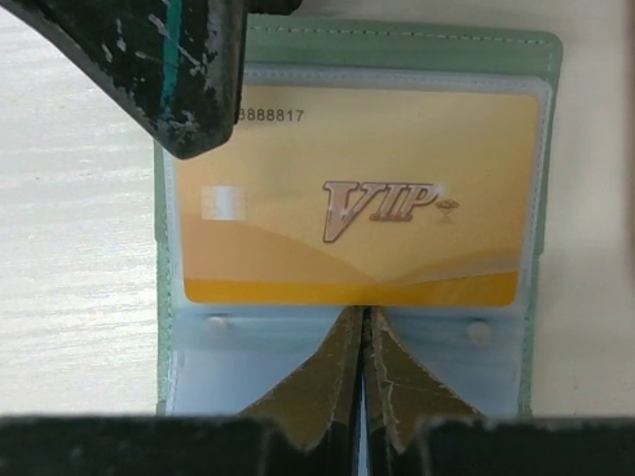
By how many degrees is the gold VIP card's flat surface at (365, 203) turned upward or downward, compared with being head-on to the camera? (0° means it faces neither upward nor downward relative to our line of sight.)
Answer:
8° downward.
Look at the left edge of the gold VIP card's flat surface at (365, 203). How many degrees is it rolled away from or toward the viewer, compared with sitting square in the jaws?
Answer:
4° toward the viewer.
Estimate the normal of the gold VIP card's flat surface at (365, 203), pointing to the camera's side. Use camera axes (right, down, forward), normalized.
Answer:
x=-0.02, y=0.19, z=-0.98
